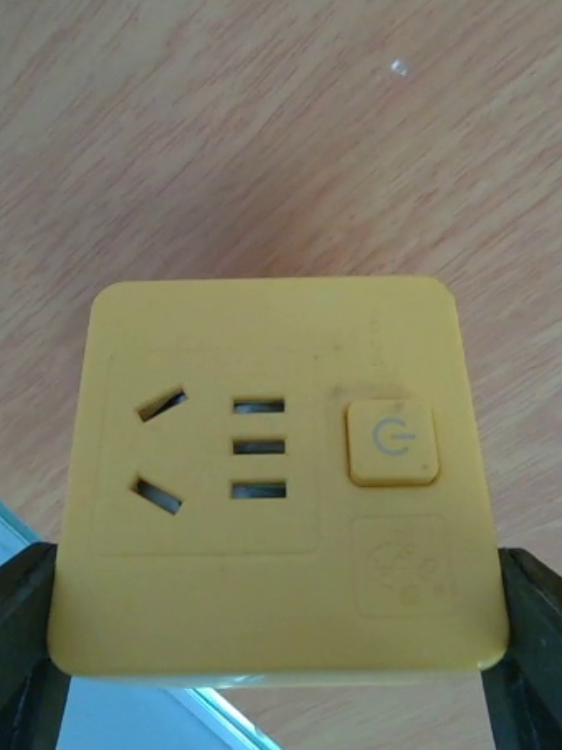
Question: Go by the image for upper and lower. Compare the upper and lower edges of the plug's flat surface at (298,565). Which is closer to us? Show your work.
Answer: Normal (right, down, forward): [-0.02, -0.42, -0.91]
Result: the lower edge

